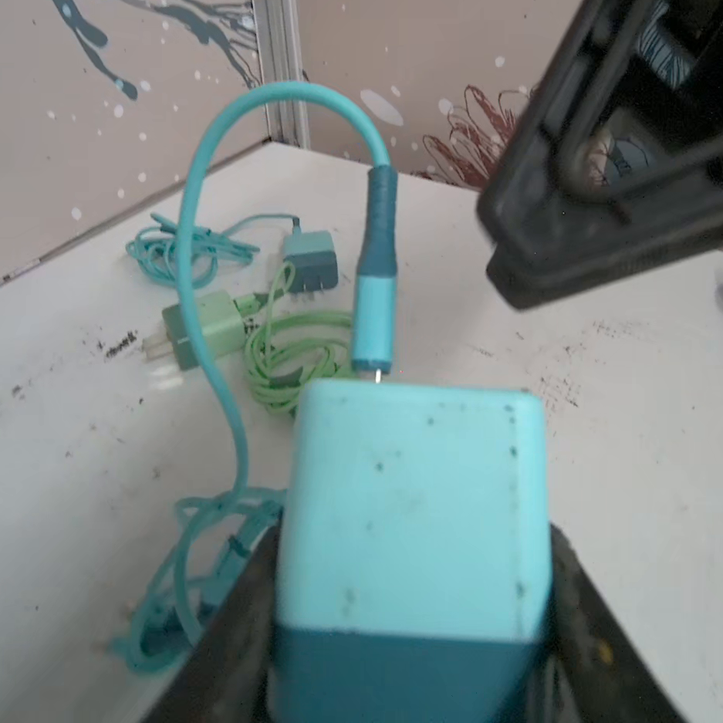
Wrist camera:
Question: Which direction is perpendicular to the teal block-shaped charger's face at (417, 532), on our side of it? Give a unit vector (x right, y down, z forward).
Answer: x=-0.07, y=-0.19, z=-0.98

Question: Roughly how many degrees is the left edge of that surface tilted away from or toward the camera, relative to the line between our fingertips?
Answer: 0°.

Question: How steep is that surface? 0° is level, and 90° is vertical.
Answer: 36°.

